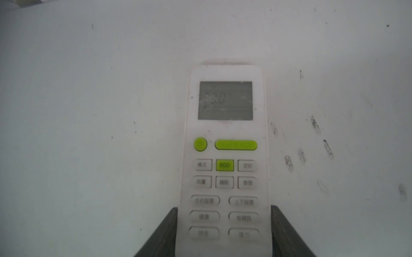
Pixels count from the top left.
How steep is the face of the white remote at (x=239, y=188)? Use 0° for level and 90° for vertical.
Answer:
1°
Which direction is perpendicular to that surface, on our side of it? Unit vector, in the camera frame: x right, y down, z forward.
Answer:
[-0.14, -0.27, -0.95]
